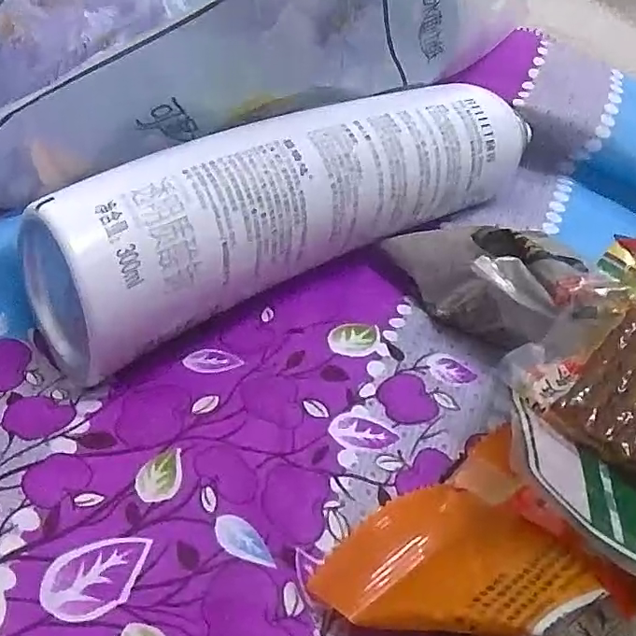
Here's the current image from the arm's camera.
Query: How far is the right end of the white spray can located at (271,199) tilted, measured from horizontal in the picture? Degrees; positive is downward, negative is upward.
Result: -21
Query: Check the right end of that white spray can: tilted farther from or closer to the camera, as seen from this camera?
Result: Farther.
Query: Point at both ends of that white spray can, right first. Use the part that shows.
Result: (526,124) and (35,316)
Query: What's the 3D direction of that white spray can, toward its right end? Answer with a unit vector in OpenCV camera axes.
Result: x=0.73, y=-0.38, z=0.57
